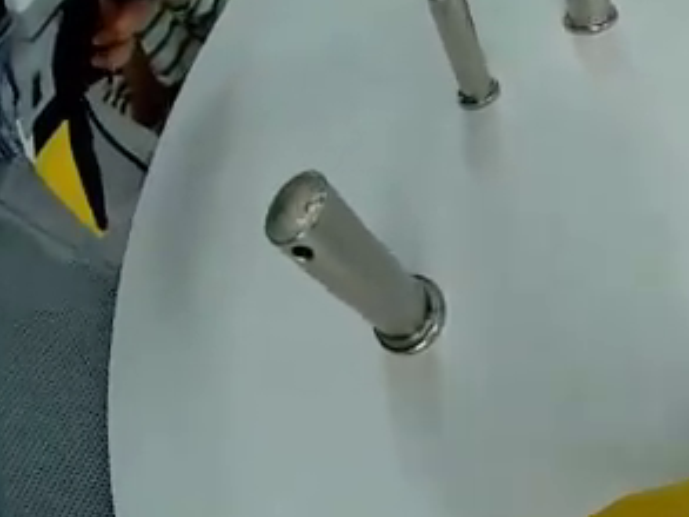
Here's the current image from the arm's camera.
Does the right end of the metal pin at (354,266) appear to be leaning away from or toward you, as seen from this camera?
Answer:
away
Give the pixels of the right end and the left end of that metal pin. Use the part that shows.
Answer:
(435,339) and (280,189)
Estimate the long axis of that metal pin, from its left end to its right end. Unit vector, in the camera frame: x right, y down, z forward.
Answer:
(0.54, 0.48, 0.69)
